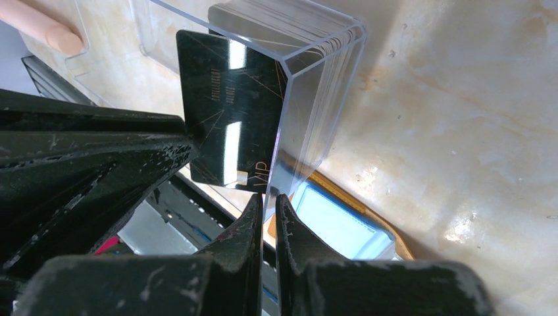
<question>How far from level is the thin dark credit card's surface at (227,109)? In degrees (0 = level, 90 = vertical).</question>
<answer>28 degrees</answer>
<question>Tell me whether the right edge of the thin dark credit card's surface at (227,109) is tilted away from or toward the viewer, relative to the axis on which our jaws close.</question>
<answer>toward the viewer</answer>
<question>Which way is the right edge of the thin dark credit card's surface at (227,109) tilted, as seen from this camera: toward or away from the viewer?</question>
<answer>toward the viewer</answer>
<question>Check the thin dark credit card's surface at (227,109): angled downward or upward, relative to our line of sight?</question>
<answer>downward</answer>
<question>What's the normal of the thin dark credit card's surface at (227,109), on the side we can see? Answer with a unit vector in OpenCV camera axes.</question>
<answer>(-0.16, 0.63, -0.76)</answer>
